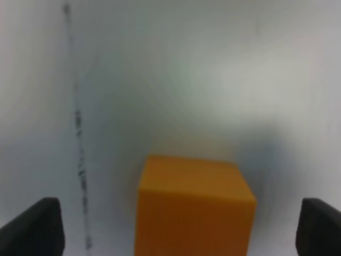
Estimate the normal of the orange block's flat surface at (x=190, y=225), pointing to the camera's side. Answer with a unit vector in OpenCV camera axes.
[-0.01, 0.24, -0.97]

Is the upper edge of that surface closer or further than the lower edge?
closer

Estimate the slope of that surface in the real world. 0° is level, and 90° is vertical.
2°

